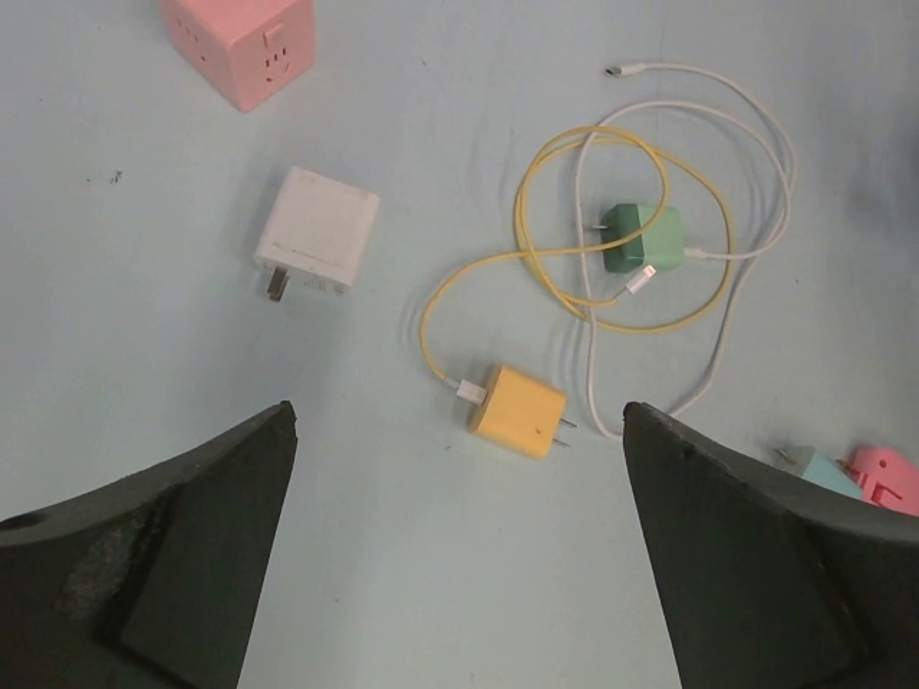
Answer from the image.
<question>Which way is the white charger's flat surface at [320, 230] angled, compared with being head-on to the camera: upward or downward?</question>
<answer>up</answer>
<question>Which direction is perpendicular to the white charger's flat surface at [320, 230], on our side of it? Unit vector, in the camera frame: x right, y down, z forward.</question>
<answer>[0.23, -0.21, -0.95]</answer>
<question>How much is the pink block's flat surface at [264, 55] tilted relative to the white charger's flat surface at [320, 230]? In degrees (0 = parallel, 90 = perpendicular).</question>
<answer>90 degrees</answer>
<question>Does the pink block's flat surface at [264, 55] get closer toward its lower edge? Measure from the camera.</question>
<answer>no</answer>
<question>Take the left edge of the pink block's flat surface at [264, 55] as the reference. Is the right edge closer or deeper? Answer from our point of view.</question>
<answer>deeper</answer>
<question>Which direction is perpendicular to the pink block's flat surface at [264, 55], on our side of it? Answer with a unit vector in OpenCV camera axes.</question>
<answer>[0.69, 0.72, 0.02]</answer>
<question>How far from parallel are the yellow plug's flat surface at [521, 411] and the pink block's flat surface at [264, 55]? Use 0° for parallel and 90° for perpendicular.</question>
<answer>90 degrees</answer>
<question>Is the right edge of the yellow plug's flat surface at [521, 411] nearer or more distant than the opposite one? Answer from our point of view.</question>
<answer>more distant</answer>
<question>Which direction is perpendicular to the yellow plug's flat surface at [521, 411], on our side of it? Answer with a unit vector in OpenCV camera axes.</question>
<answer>[0.21, -0.18, -0.96]</answer>
